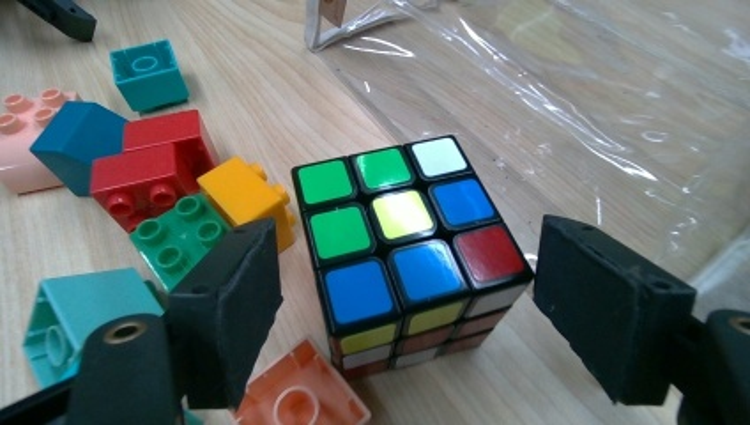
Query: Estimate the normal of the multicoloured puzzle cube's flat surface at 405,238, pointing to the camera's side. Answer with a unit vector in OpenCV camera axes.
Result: [0.02, -0.53, -0.85]
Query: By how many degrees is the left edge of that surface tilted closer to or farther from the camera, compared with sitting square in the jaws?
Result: 1 degree closer
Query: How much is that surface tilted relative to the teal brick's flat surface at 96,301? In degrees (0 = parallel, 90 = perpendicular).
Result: 44 degrees
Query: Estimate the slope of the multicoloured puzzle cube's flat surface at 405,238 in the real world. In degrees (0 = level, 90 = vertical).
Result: 3 degrees
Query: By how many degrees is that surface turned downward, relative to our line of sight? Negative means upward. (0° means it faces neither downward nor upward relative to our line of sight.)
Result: -28
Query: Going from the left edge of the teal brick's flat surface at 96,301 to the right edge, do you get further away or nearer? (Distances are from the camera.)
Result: Further away
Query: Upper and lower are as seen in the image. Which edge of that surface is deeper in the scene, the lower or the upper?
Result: Upper
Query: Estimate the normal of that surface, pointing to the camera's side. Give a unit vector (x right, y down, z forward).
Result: [0.52, -0.79, -0.34]
